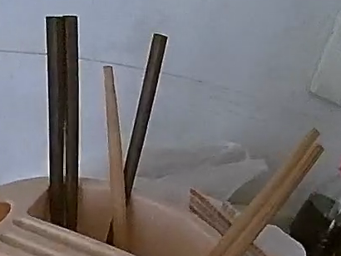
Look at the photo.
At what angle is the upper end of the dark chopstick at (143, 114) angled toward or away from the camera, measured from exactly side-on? 6° toward
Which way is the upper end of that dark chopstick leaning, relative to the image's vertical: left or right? Right
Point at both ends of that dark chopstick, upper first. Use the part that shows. (160, 33) and (124, 195)
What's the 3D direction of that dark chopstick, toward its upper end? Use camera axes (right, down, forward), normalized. (0.27, -0.96, -0.11)
